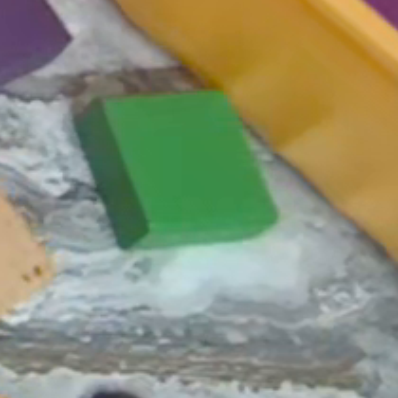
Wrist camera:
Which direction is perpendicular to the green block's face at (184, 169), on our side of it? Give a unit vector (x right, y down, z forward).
x=0.47, y=-0.31, z=-0.83

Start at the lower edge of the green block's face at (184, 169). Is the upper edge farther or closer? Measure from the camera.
farther

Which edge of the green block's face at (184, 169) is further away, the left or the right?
the right edge

